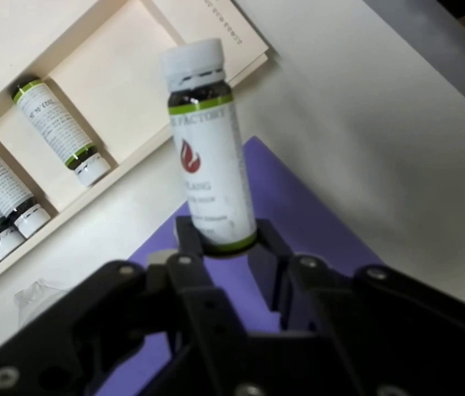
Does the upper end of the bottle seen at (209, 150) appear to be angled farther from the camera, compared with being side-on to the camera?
no

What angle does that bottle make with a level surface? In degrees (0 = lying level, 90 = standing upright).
7°

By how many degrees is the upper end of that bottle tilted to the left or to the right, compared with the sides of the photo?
11° left

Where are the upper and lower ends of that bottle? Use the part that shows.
(189, 43) and (229, 253)

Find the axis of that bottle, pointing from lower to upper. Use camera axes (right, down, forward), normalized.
(-0.17, -0.95, -0.27)

